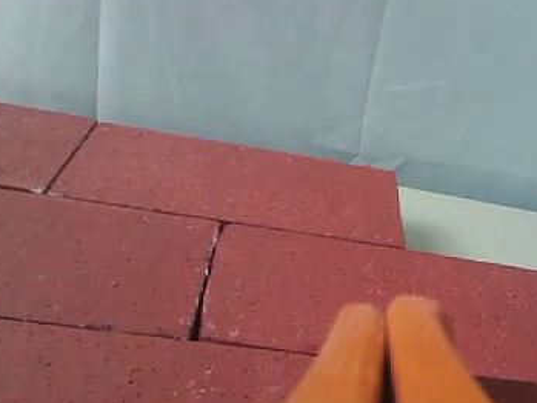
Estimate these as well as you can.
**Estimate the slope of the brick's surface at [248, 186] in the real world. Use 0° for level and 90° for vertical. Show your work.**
Normal (right, down, forward): x=0.15, y=-0.85, z=-0.51
Up: x=0.15, y=-0.85, z=-0.50
Result: 0 degrees

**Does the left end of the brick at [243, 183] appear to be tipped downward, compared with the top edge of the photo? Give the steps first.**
Ends: left [60, 152]; right [409, 212]
Result: no

